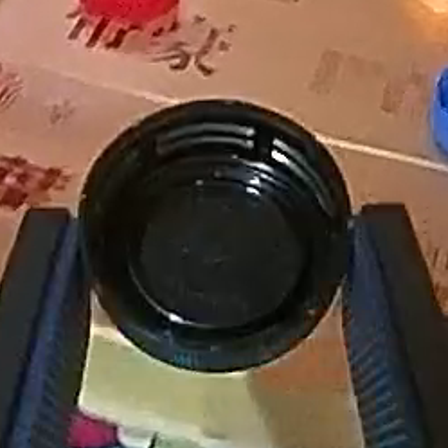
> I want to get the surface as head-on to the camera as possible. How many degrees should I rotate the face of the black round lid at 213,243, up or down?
turn it up by 5°
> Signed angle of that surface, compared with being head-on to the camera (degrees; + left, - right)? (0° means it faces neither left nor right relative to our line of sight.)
2
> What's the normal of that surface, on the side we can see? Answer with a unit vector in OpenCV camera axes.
(-0.02, 0.07, -1.00)
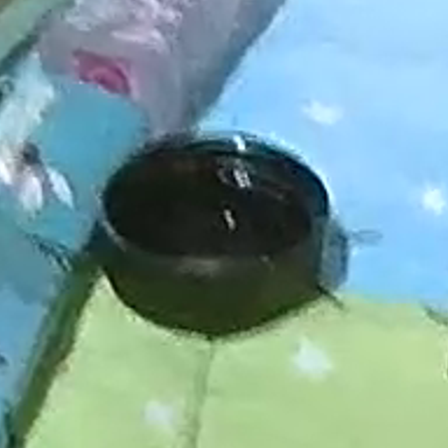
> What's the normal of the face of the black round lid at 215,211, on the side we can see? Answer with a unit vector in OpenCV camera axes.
(-0.07, -0.69, -0.72)
